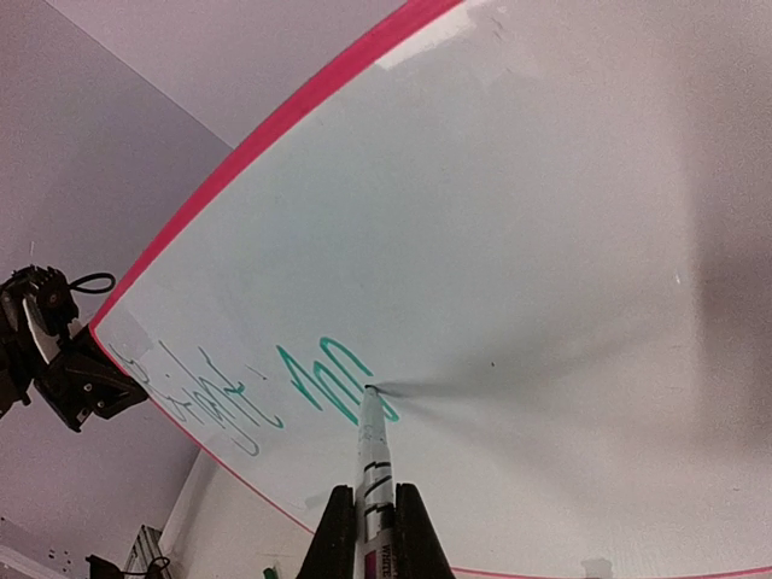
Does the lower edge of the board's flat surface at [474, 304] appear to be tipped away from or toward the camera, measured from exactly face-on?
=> Away from the camera.
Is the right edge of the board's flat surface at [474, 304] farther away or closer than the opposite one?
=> Closer.
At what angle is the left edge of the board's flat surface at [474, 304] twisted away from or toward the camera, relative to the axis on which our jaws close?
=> 22° away from the camera.
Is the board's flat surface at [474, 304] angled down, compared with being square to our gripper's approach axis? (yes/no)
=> Yes.
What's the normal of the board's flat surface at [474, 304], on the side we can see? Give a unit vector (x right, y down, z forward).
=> [-0.35, 0.61, -0.71]
